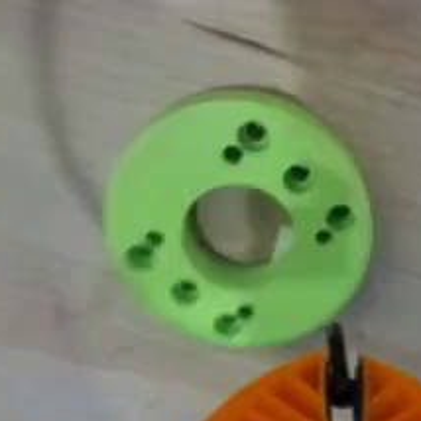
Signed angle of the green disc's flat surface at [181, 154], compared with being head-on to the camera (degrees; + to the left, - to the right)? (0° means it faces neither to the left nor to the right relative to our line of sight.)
10
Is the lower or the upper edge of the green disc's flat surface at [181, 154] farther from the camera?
Lower
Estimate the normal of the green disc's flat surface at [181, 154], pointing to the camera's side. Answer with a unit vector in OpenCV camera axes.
x=-0.13, y=0.37, z=-0.92
